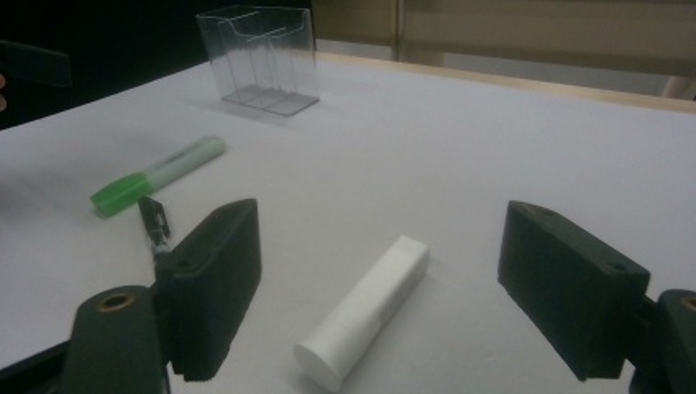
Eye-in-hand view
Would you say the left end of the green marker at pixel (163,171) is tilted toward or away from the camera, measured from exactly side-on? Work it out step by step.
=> Ends: left (96,207); right (222,140)
Axis, right to left (right, down, forward): (-0.58, 0.52, -0.63)
Result: Toward the camera.
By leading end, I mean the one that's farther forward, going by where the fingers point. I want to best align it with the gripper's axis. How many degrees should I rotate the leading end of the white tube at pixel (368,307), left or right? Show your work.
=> Ends: upper (421,243); lower (310,376)
Axis, lower to upper (right, down, forward): (0.60, -0.47, 0.65)
Fingers: (-0.01, -0.31, 0.95)
Result: Turn it left by 38 degrees.
